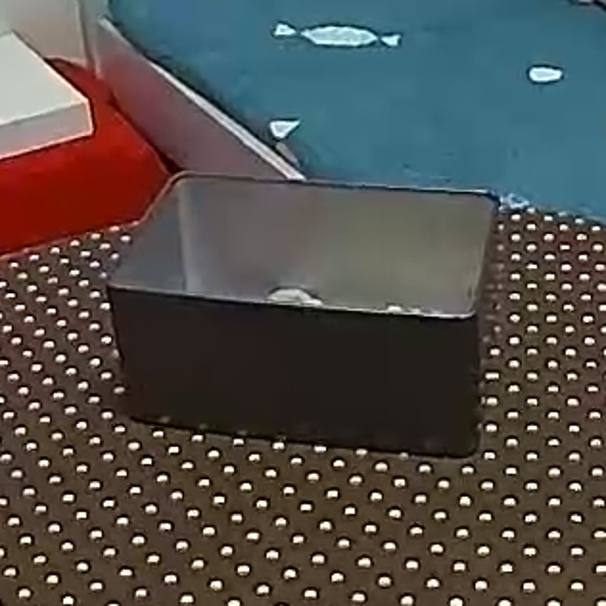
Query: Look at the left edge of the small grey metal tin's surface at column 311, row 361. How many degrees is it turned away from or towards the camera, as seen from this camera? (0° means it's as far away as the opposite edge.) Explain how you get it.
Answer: Normal (right, down, forward): [-0.22, 0.56, -0.80]
Result: 15° away from the camera.
